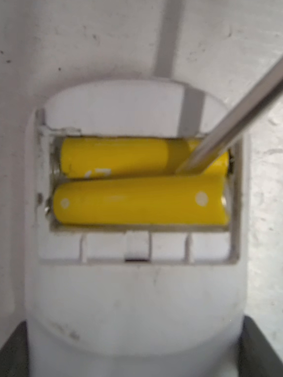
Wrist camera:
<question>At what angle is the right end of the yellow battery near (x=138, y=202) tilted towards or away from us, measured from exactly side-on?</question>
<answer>0 degrees.</answer>
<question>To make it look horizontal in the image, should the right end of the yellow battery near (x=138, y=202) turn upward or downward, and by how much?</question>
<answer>0 degrees.</answer>
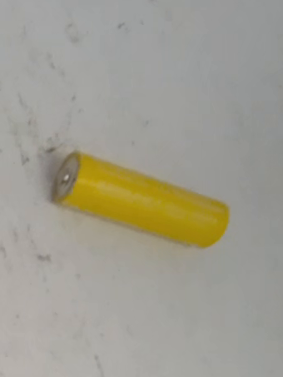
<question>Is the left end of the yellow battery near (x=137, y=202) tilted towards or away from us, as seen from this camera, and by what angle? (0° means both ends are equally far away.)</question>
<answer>36 degrees towards.</answer>
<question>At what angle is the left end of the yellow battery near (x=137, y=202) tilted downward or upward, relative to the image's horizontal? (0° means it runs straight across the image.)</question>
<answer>19 degrees up.</answer>
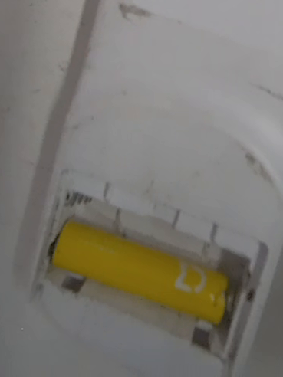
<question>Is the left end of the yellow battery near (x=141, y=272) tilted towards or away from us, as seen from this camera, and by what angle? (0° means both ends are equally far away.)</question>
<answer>2 degrees away.</answer>
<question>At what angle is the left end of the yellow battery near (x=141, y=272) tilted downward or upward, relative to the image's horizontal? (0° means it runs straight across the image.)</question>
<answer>20 degrees up.</answer>
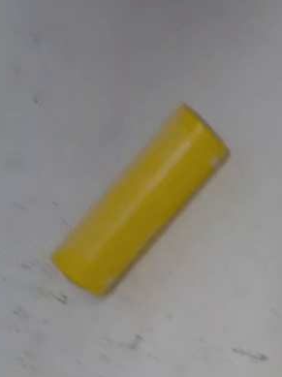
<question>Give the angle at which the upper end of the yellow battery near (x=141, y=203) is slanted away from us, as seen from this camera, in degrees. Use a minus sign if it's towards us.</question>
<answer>-5</answer>
